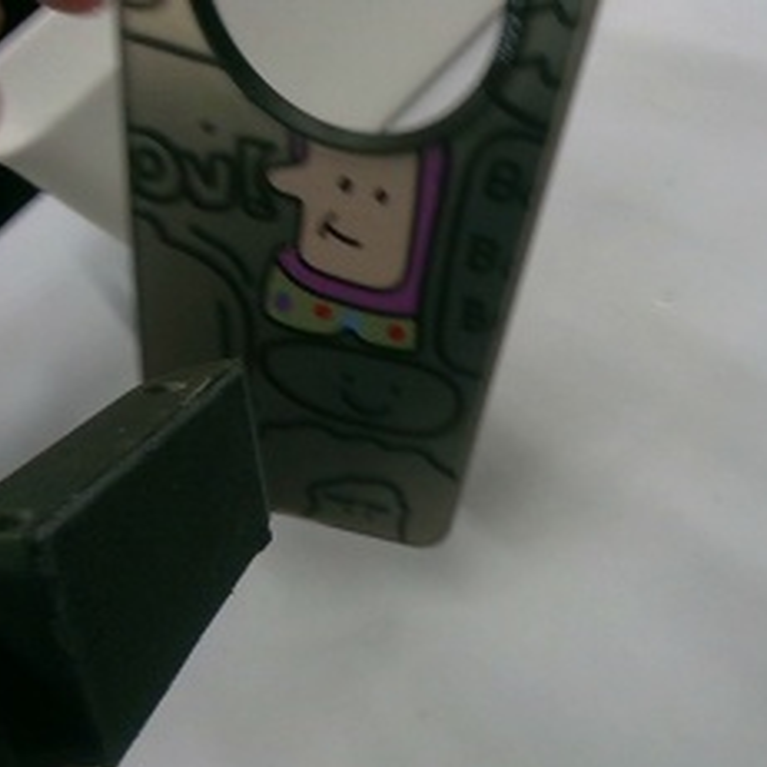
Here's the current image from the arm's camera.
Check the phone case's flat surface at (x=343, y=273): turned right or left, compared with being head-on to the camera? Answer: left
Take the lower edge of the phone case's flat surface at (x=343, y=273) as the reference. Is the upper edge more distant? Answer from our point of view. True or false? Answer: false
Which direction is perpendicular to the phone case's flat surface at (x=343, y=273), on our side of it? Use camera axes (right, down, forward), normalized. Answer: [-0.23, 0.54, -0.81]
